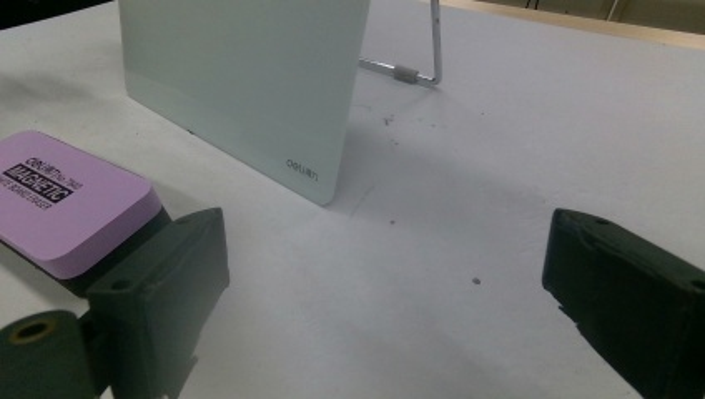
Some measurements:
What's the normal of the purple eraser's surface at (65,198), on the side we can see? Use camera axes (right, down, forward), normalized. [-0.05, -0.70, -0.71]
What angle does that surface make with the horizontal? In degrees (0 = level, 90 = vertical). 1°
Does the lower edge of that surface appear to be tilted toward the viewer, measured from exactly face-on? yes
